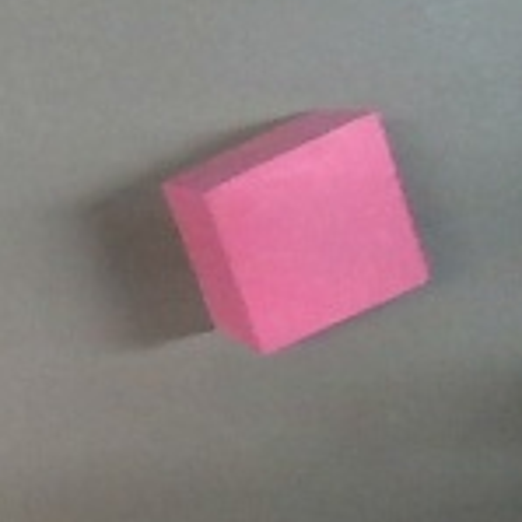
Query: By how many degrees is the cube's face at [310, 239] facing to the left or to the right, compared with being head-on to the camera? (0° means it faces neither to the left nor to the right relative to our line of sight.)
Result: Right by 18°.
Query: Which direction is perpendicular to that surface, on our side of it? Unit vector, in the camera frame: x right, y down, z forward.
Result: x=0.27, y=0.10, z=-0.96
